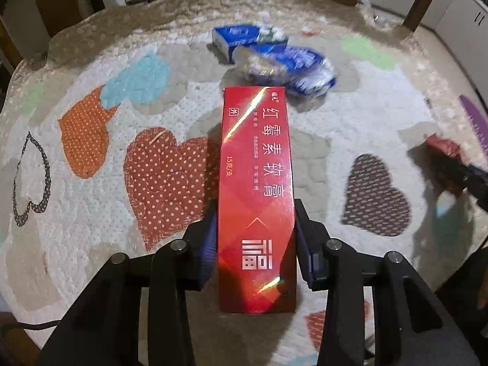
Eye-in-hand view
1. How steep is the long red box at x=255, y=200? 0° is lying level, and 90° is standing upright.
2 degrees
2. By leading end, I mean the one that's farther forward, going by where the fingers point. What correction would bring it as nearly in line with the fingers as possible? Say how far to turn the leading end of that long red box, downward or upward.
Turn it 51 degrees downward
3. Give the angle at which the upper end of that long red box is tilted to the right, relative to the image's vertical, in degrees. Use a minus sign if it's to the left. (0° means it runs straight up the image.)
-3
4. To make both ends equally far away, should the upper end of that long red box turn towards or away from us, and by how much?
Turn it 14 degrees towards us
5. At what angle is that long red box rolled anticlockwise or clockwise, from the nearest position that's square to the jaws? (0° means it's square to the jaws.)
3 degrees anticlockwise
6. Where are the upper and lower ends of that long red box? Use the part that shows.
x=250, y=86 and x=260, y=314
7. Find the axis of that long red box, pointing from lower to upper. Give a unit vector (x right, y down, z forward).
[-0.03, -0.97, 0.26]
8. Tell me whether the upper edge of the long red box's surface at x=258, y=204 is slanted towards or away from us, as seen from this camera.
Away from us
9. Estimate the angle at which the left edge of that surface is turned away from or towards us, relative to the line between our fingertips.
0 degrees
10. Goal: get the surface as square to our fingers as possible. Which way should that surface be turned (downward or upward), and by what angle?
Turn it 39 degrees downward
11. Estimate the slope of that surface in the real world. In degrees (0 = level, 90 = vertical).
4 degrees
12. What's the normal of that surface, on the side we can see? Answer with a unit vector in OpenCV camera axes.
[-0.04, -0.26, -0.97]
